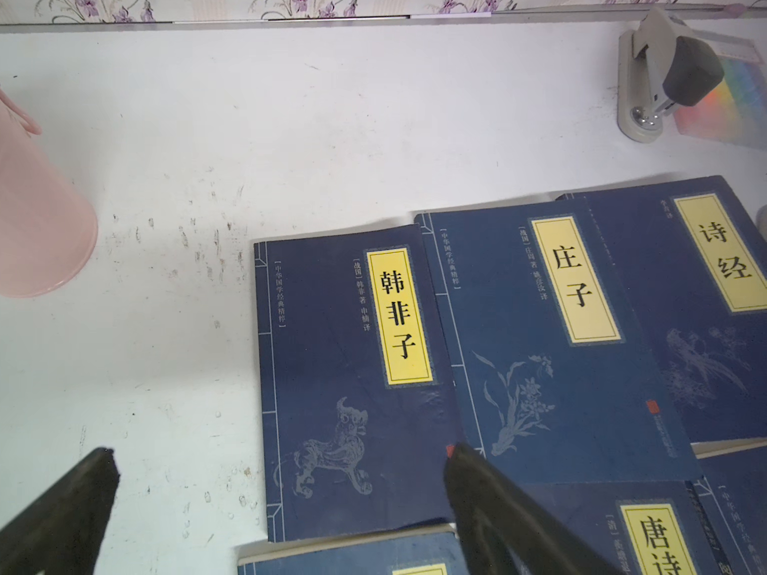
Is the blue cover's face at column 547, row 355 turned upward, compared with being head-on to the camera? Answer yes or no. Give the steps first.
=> Normal (right, down, forward): [0.27, -0.34, -0.90]
Result: Yes.
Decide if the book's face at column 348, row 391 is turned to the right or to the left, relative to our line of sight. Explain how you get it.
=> Normal (right, down, forward): [0.26, -0.32, -0.91]
Result: Right.
